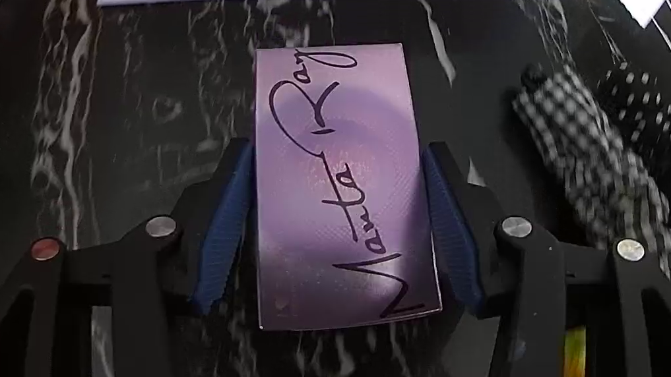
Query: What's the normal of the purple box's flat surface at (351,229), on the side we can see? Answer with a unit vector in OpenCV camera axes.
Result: (0.09, -0.16, -0.98)
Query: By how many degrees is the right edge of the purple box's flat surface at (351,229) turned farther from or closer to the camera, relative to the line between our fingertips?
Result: 4 degrees farther
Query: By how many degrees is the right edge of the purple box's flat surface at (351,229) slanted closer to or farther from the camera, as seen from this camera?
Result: 7 degrees farther
